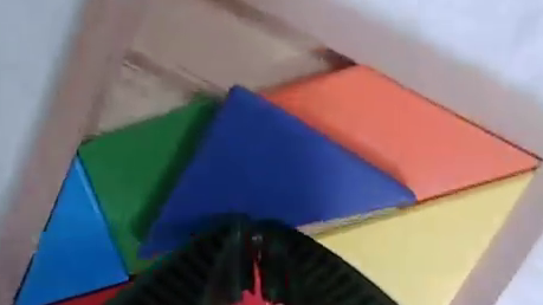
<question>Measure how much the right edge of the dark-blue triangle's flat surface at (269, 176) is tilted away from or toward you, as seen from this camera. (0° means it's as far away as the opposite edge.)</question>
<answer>4 deg toward</answer>
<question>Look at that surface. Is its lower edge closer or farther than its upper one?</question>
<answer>farther</answer>
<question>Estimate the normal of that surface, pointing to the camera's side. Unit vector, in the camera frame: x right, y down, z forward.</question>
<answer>[-0.06, 0.24, -0.97]</answer>
